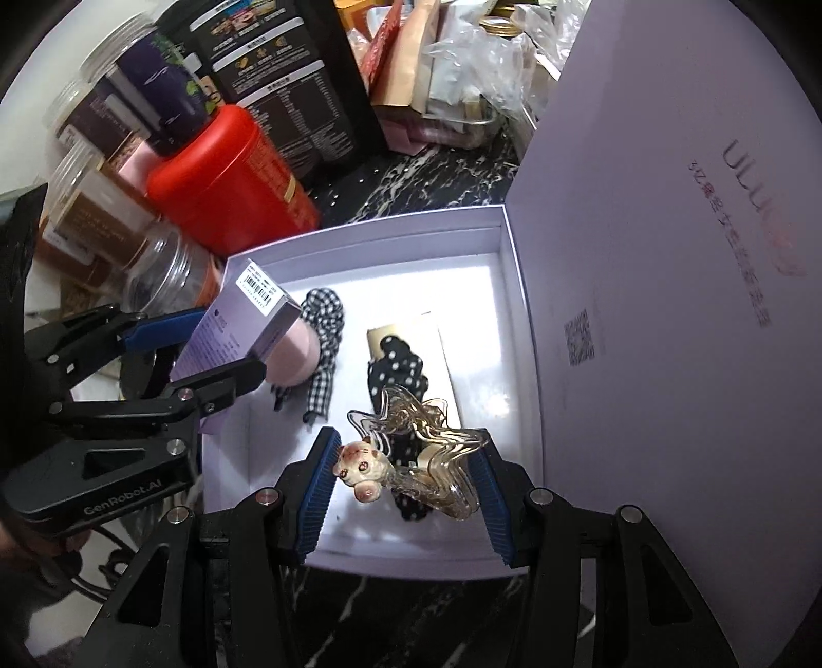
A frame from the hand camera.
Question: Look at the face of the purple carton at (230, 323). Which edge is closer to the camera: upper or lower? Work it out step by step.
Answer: Normal (right, down, forward): x=-0.26, y=-0.28, z=-0.92
Result: Lower

